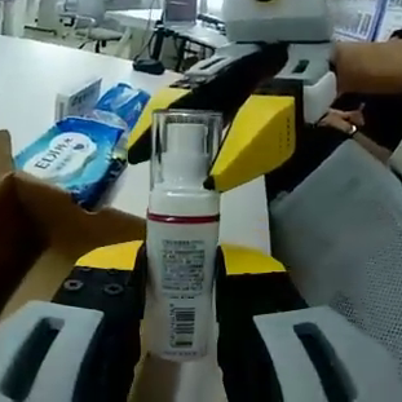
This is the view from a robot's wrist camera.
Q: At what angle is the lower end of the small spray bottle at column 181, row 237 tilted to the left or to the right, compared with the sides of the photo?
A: left by 1 degree
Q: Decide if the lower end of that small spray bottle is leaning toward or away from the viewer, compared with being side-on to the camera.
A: away
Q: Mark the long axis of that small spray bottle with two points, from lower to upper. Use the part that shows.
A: column 179, row 361 and column 182, row 110
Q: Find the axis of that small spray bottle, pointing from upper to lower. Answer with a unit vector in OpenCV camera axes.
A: [0.00, 1.00, 0.07]
